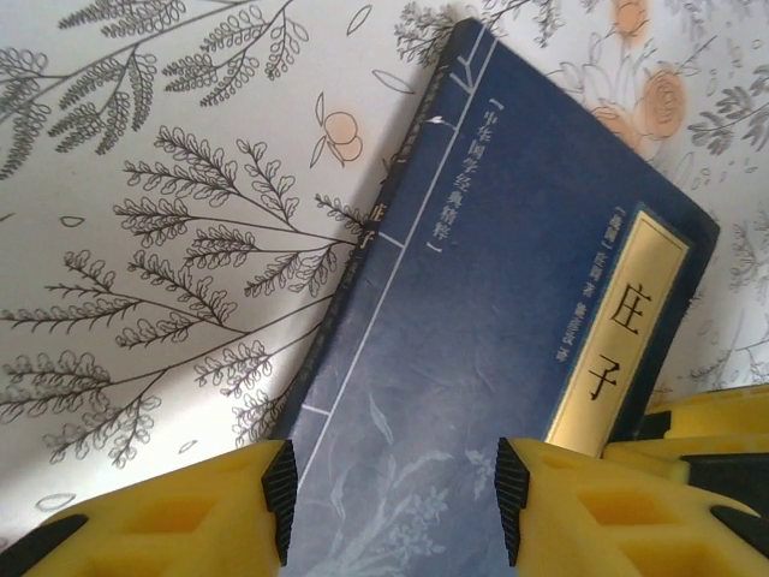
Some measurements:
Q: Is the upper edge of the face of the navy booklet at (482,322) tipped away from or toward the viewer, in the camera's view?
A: Toward the viewer.
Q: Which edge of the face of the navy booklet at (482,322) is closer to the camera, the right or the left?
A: The left edge.
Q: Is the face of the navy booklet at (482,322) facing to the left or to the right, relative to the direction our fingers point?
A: To the right.
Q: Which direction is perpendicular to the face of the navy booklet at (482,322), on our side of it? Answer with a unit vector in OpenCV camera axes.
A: (0.42, 0.09, -0.90)
